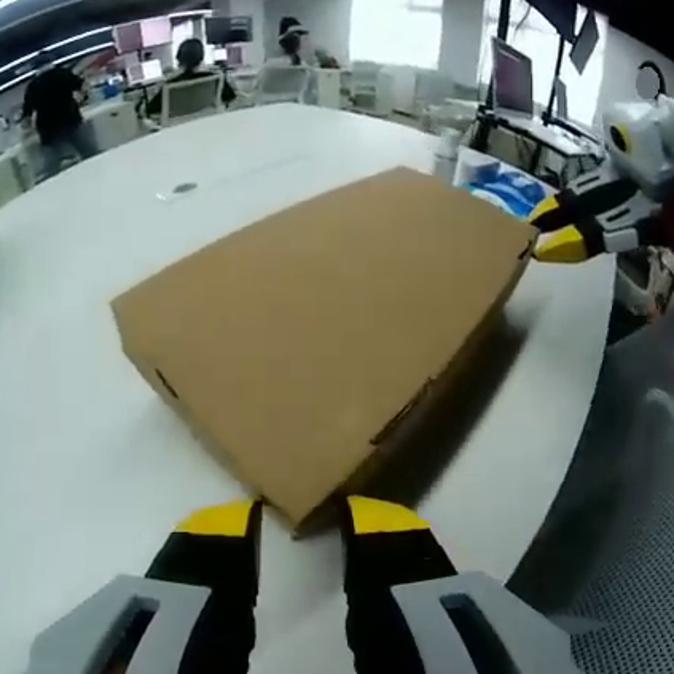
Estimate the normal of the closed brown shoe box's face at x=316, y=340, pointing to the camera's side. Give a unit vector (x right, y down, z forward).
x=0.09, y=-0.65, z=-0.76

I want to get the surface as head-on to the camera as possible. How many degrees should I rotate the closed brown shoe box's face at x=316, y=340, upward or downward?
Turn it 40° downward

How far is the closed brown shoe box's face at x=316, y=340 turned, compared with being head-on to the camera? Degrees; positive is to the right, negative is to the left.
3

